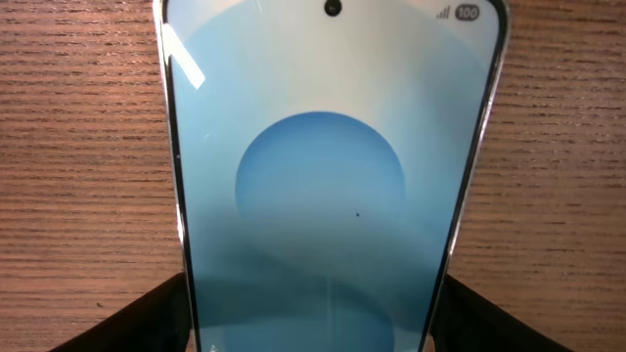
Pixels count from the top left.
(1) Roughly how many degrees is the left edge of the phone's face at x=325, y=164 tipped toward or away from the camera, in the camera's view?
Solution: toward the camera by 3 degrees
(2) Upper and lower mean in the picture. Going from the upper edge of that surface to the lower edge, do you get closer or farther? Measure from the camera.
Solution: farther
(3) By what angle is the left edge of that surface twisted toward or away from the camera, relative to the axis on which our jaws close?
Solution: toward the camera by 1 degree
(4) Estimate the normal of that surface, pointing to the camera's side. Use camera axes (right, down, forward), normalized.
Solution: [0.01, 0.33, -0.94]
